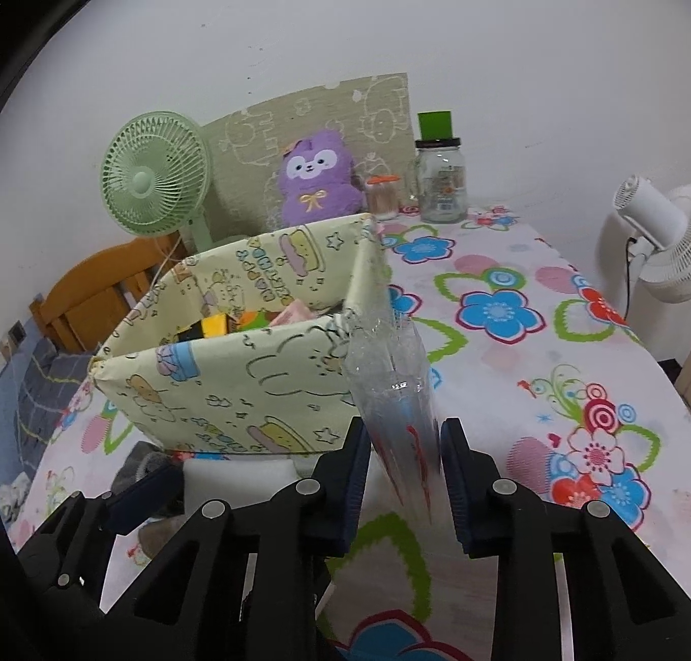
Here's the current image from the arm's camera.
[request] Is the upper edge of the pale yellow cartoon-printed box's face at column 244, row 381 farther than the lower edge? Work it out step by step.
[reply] Normal (right, down, forward): x=-0.07, y=0.61, z=-0.79
Result: no
